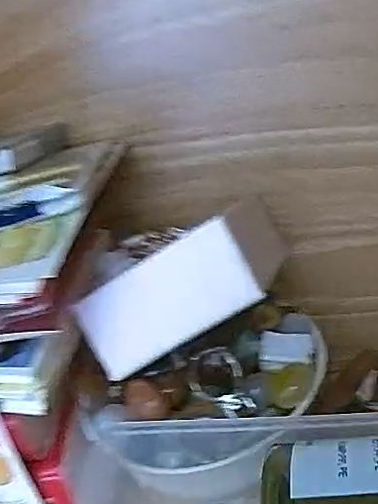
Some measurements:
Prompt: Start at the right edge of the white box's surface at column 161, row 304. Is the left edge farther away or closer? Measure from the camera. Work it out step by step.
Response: Normal (right, down, forward): (-0.26, 0.25, -0.93)
Result: Farther away

